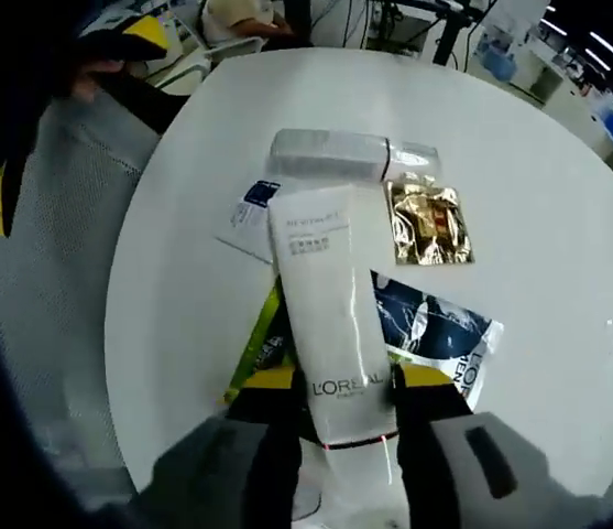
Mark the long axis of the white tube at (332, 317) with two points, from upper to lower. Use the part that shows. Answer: (308, 190) and (361, 440)
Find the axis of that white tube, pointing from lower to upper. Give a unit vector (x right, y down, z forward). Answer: x=-0.14, y=-0.88, z=0.46
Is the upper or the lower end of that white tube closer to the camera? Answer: The lower end.
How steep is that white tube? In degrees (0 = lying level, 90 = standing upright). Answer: 10 degrees.
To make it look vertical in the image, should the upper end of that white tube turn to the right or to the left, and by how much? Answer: Turn it 12 degrees to the right.
